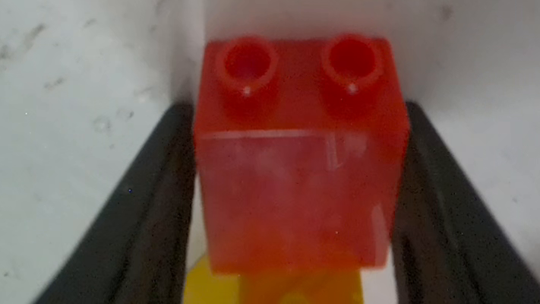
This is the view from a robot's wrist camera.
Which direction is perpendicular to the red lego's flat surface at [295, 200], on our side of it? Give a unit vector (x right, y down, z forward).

[-0.01, 0.80, -0.60]

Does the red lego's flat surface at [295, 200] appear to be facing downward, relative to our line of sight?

yes

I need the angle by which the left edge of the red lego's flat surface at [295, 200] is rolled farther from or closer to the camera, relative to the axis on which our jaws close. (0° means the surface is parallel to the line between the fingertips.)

0°

